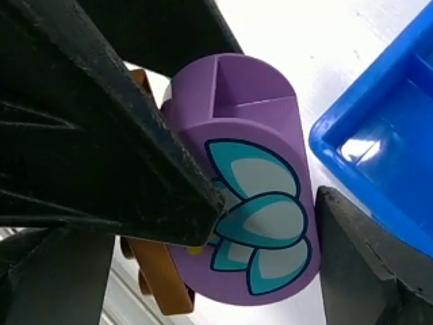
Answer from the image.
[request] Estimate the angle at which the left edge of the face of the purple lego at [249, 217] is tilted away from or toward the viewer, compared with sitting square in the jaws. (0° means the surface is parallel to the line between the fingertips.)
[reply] 1 deg away from the viewer
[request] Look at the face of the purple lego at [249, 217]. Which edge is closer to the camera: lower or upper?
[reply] the upper edge
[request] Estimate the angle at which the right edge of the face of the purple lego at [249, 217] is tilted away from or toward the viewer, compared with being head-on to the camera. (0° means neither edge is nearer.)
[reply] 0 deg
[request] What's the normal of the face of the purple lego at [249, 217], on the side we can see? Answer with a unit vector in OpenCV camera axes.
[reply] (-0.05, 0.55, -0.84)
